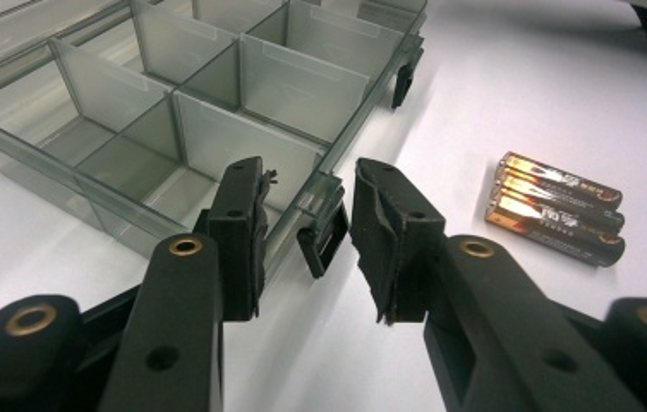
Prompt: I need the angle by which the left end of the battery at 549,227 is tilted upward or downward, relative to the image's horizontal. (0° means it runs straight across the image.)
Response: 22° upward

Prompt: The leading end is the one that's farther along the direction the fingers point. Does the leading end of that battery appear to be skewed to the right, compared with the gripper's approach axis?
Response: no

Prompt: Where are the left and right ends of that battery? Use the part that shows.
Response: 489,203 and 621,256

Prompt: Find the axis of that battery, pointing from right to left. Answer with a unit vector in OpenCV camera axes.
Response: [-0.89, -0.41, 0.19]

